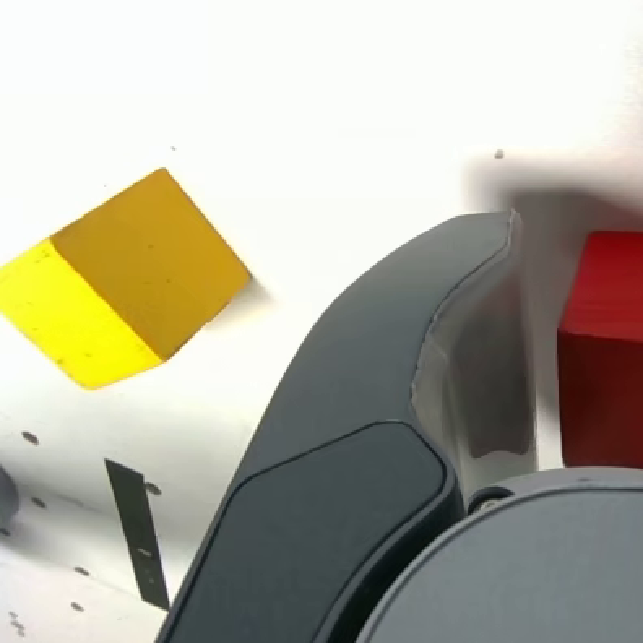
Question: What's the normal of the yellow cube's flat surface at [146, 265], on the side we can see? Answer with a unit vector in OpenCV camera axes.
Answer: [0.66, -0.25, -0.71]

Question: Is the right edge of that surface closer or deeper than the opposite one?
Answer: Deeper.

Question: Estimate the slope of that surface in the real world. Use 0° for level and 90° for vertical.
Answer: 90 deg.

